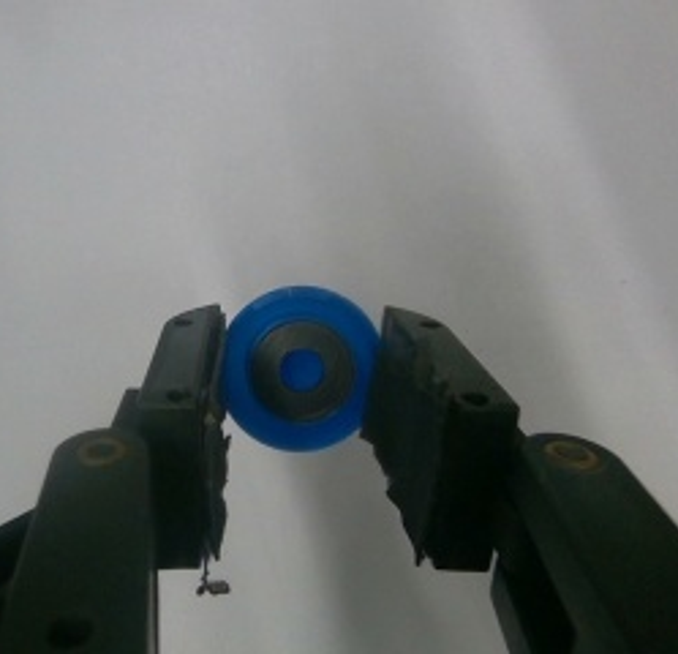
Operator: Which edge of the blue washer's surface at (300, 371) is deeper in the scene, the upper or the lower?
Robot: Lower
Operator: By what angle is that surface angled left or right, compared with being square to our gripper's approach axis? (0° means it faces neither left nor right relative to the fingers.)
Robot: 0°
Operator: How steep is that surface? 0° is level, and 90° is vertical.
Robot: 12°
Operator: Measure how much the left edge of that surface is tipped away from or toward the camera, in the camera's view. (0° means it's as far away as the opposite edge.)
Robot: 6° toward
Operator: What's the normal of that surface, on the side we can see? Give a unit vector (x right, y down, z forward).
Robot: x=0.16, y=0.07, z=-0.98
